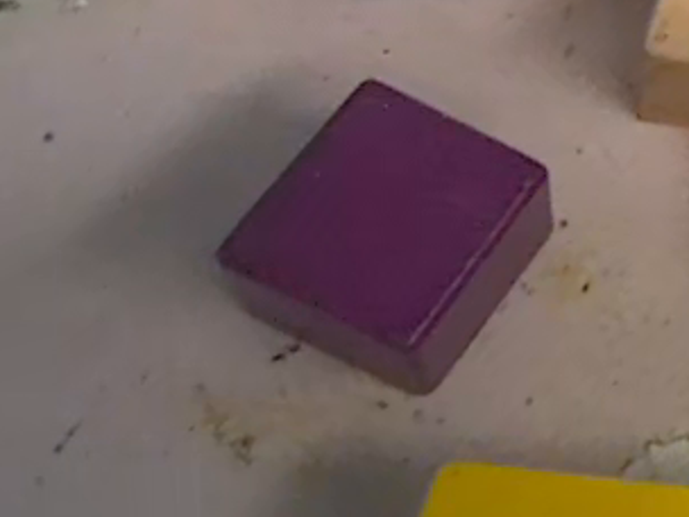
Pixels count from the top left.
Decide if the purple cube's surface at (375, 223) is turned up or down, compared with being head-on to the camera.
up
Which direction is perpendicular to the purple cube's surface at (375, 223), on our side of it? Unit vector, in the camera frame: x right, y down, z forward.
x=-0.12, y=-0.23, z=-0.97
